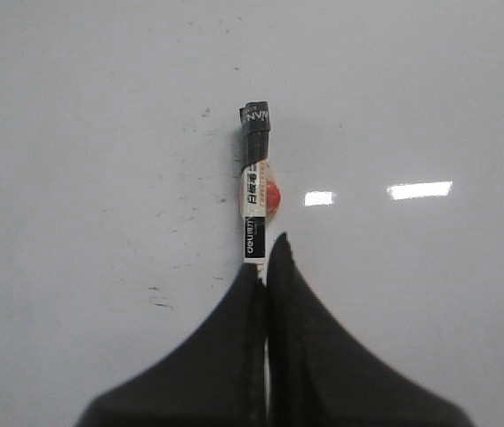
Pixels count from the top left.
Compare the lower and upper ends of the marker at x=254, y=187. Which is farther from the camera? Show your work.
Ends: upper x=255, y=101; lower x=253, y=271
Axis, lower to upper (right, down, forward): (0.01, -1.00, 0.10)
Result: The upper end.

